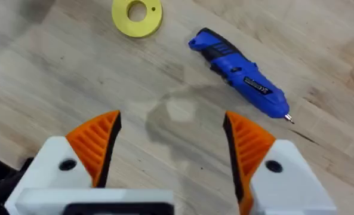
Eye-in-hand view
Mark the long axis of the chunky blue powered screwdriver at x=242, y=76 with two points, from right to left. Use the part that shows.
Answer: x=293, y=123 and x=196, y=33
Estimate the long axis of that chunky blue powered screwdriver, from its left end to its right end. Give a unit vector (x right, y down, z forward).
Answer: [0.71, 0.70, -0.04]
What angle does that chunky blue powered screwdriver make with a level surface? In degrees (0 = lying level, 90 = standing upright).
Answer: 6 degrees
